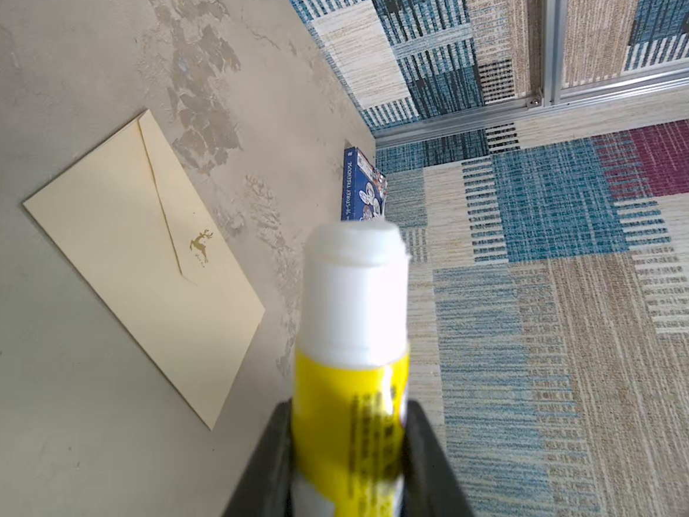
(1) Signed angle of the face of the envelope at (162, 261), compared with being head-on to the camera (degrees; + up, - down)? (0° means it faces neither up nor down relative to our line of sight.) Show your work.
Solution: Normal (right, down, forward): [0.92, -0.08, -0.39]
Result: 3
